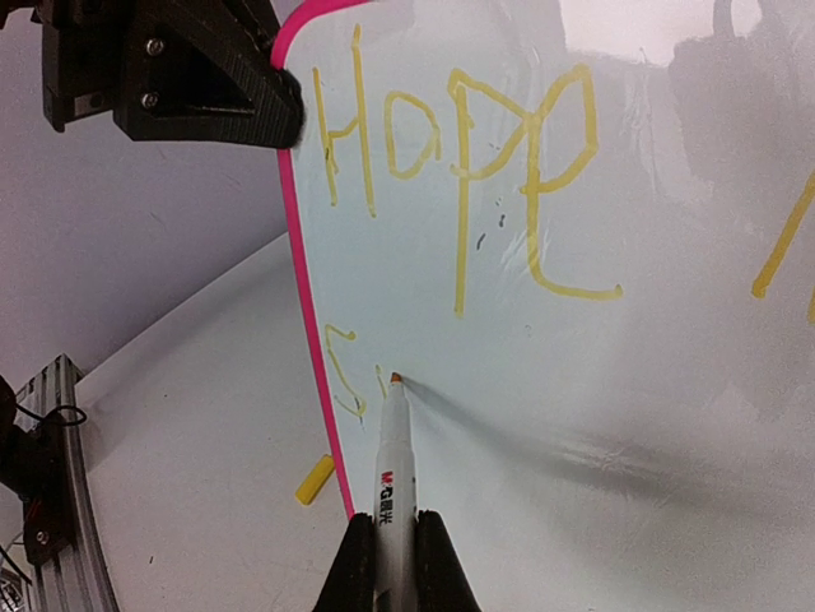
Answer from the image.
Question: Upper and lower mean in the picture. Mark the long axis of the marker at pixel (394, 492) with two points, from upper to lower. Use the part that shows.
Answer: (395, 374) and (394, 611)

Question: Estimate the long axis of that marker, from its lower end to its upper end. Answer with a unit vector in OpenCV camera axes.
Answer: [-0.02, -0.41, 0.91]

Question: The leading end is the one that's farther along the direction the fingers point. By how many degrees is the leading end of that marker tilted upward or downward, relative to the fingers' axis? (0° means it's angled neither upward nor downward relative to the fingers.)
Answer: 2° down

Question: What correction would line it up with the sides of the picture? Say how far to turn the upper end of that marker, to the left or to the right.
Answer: 0°

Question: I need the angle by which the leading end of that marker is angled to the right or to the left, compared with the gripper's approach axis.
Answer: 0°

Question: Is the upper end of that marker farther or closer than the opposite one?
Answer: Farther

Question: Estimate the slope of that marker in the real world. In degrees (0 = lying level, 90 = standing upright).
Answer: 17°

